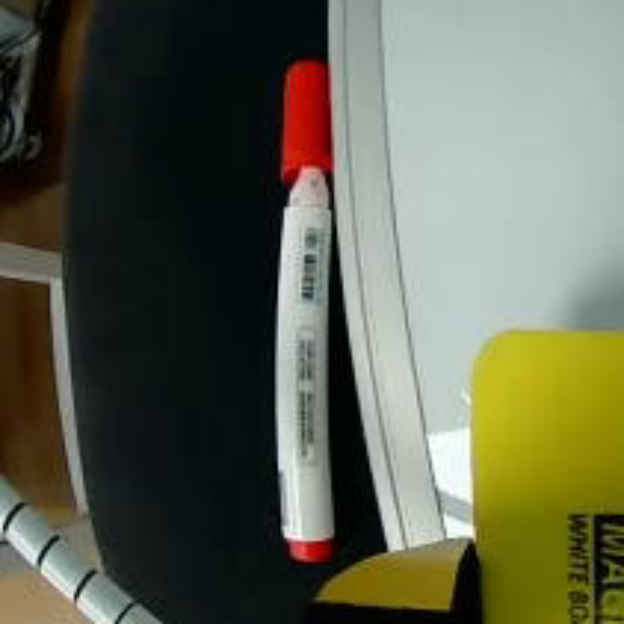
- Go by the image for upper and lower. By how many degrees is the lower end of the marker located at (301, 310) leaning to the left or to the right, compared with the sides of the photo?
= 0°
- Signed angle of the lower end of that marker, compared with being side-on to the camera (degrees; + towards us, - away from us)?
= 5
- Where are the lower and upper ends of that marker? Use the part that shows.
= (316, 560) and (319, 60)
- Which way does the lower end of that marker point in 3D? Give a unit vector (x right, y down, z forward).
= (-0.01, 1.00, -0.08)
